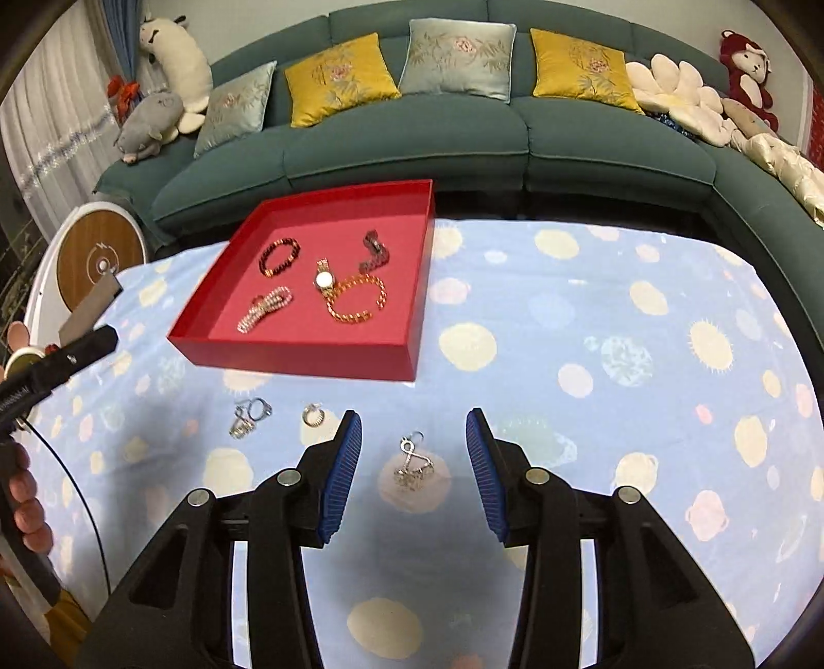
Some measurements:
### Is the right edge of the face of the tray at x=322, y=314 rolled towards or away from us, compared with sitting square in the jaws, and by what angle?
7° towards

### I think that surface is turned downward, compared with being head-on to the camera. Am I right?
no

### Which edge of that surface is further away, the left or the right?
left

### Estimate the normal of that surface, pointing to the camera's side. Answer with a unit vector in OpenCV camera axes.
[-0.12, -0.60, -0.79]

